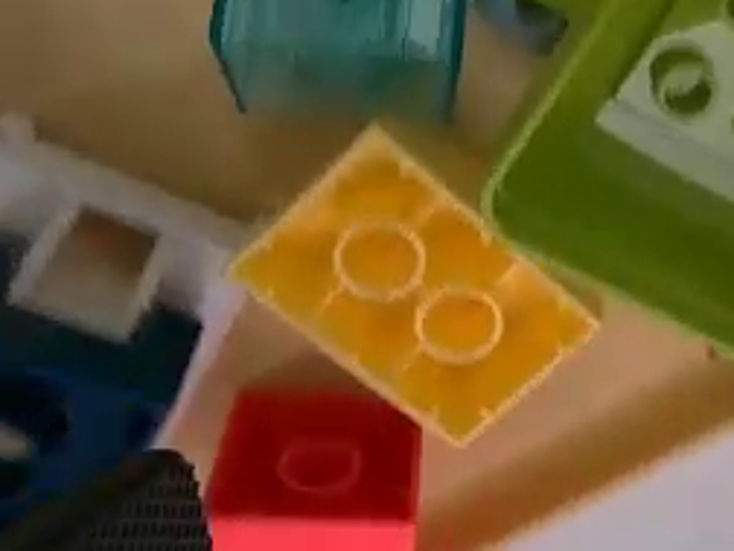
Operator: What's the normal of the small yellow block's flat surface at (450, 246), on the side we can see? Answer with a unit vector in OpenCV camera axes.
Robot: x=-0.06, y=0.40, z=-0.91
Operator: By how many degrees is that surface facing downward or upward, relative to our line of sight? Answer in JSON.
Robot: {"direction": "down", "degrees": 22}
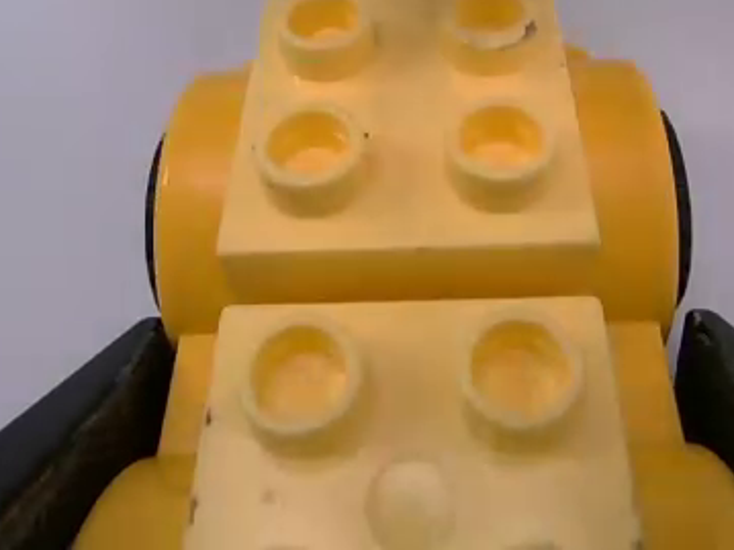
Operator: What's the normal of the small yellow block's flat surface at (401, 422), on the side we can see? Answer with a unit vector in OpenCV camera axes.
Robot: x=-0.09, y=-0.47, z=-0.88
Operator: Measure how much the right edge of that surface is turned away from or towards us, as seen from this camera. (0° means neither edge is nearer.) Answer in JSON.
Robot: {"direction": "towards", "degrees": 4}
